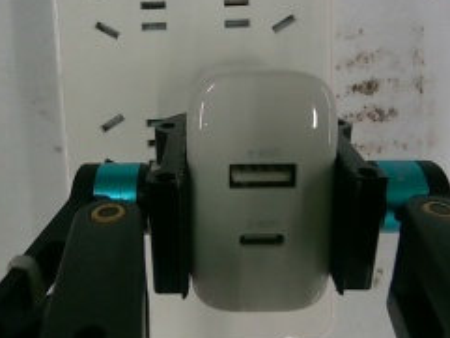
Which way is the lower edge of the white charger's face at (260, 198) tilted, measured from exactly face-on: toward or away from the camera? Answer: away
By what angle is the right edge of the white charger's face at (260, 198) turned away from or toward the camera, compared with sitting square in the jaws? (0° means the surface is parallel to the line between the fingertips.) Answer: 1 degree toward
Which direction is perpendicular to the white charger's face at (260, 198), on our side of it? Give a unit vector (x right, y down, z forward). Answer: x=0.04, y=0.26, z=-0.96
